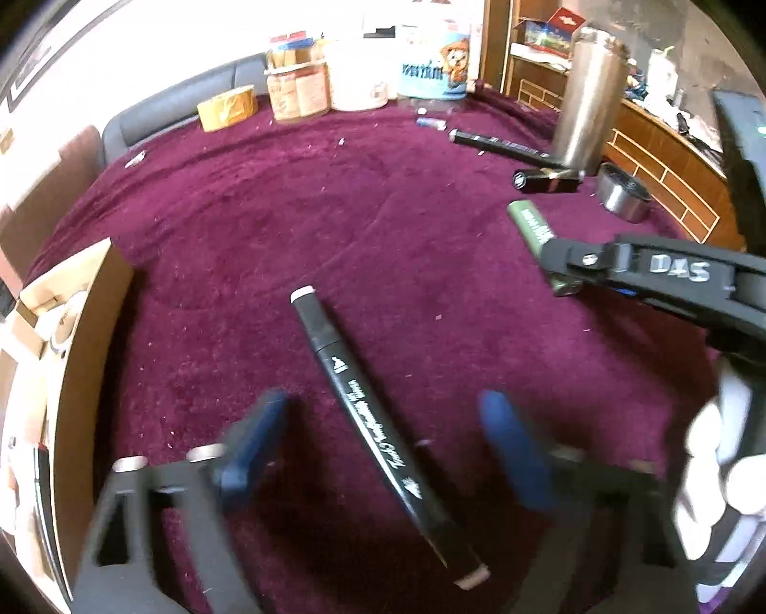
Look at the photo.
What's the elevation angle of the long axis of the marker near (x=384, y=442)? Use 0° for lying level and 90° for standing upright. 4 deg
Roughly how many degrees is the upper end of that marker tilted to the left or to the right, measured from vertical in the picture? left by 31 deg
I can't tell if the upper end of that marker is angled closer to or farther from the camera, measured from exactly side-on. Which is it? farther
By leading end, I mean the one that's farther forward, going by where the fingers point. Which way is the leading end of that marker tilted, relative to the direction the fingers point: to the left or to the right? left
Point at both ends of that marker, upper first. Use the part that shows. (x=300, y=288) and (x=481, y=584)
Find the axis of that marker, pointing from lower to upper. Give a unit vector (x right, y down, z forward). (-0.49, -0.66, 0.57)
